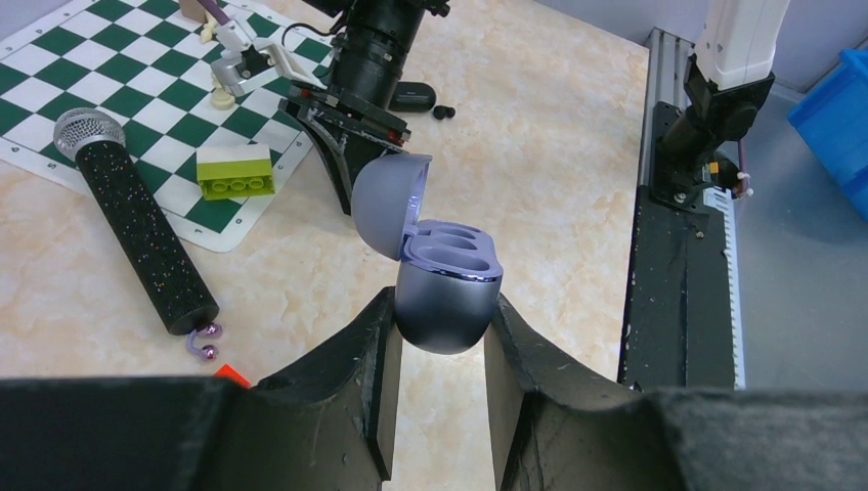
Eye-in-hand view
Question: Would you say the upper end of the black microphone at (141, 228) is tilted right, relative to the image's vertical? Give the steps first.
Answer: Ends: upper (71, 109); lower (201, 330)
Result: No

